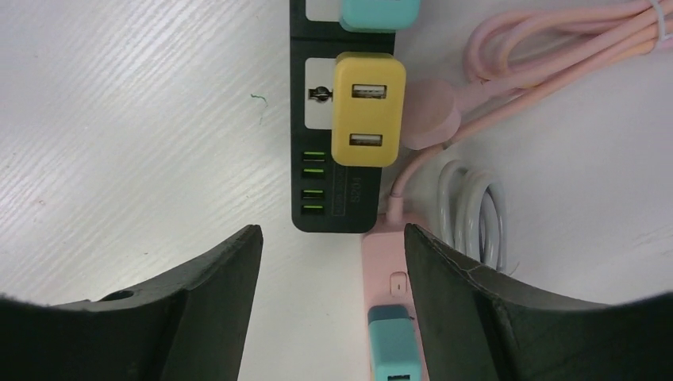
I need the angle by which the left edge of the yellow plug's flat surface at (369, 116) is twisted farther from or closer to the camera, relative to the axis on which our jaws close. Farther by 2 deg
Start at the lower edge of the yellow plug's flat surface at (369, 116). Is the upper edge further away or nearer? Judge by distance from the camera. Nearer
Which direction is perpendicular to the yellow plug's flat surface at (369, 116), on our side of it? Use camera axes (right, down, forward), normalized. [-0.03, 0.40, -0.91]
